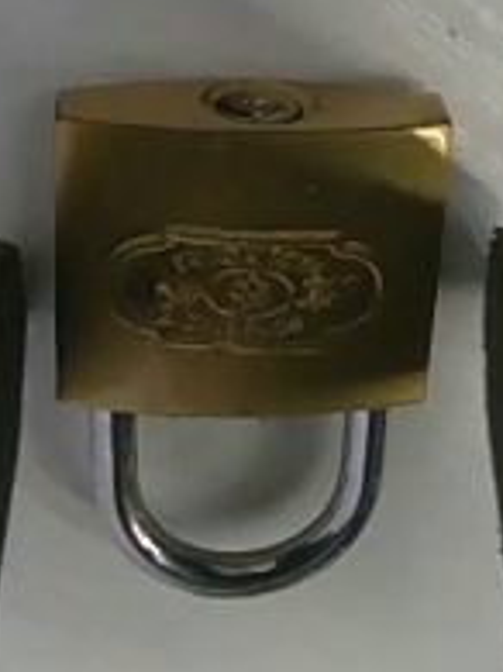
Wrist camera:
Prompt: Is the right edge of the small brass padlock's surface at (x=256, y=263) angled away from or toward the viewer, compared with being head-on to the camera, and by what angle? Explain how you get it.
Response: Normal (right, down, forward): [0.03, 0.46, -0.89]
Result: away by 2 degrees

